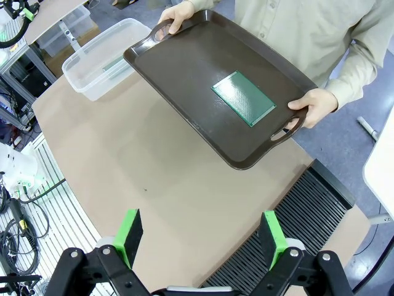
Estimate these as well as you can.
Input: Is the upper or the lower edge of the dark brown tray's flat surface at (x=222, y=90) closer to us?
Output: The lower edge
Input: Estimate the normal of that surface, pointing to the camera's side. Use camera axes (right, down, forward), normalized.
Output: [-0.03, -0.38, -0.92]
